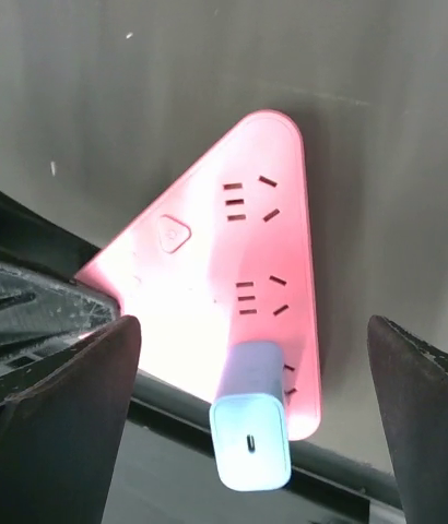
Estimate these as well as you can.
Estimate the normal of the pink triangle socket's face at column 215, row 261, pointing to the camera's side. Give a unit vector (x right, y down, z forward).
[-0.18, 0.27, -0.95]
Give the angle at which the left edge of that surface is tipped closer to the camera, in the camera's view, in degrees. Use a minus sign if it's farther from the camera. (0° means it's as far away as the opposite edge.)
-12
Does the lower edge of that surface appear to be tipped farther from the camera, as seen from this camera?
yes
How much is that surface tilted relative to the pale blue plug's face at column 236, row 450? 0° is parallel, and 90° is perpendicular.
2°
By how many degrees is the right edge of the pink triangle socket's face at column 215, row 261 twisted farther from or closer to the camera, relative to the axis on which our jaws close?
closer to the camera by 6°
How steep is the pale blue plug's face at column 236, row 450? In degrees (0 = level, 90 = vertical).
15°
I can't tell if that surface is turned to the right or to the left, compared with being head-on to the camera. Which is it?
to the left
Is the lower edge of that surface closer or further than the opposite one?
further
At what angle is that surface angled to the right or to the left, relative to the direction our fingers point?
to the left by 8°
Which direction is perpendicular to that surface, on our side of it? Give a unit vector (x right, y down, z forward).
[-0.19, 0.29, -0.94]
